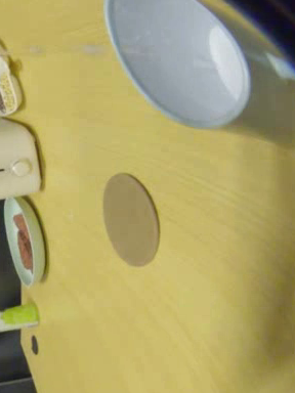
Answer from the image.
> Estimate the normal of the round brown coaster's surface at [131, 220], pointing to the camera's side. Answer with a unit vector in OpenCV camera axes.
x=-0.83, y=0.11, z=-0.55
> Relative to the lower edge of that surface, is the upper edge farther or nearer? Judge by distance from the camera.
nearer
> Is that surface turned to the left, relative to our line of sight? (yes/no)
yes
